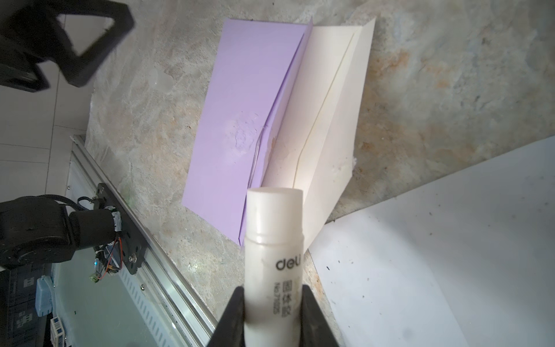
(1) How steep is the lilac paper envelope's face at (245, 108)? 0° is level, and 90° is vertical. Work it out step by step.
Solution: Normal (right, down, forward): x=-0.40, y=-0.01, z=-0.91
Up: x=-0.47, y=-0.04, z=-0.88
Result: 5 degrees.
